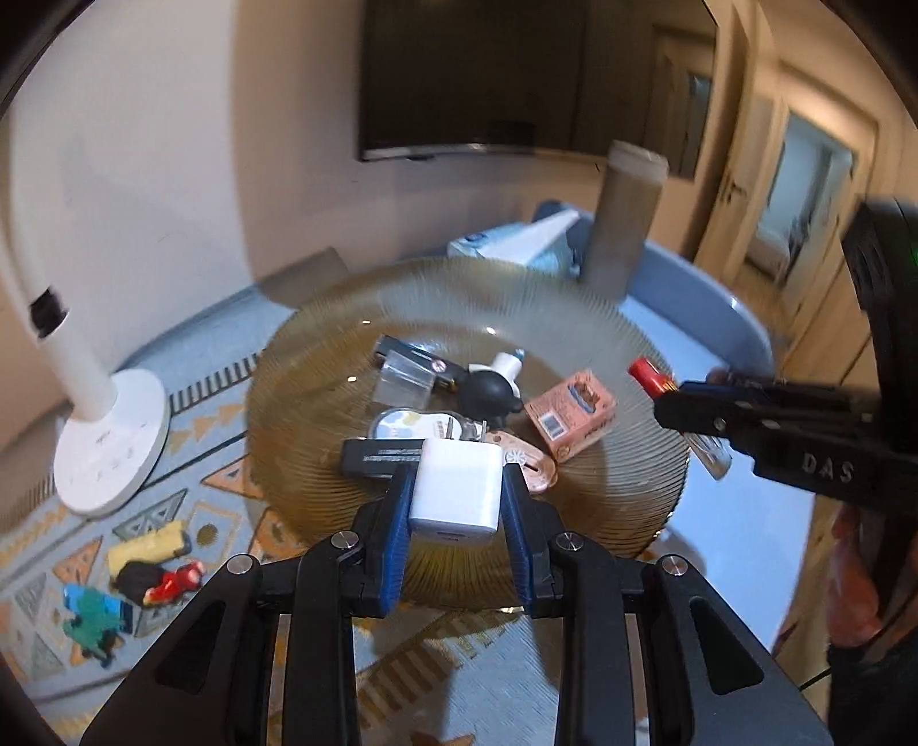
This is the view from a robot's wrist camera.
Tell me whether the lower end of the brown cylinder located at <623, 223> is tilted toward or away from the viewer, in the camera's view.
Away.

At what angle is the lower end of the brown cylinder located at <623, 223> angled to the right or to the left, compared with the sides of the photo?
17° left.

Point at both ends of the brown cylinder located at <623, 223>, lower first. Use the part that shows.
<598, 297> and <643, 148>

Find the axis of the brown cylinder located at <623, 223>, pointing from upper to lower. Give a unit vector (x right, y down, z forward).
x=-0.08, y=0.70, z=0.71

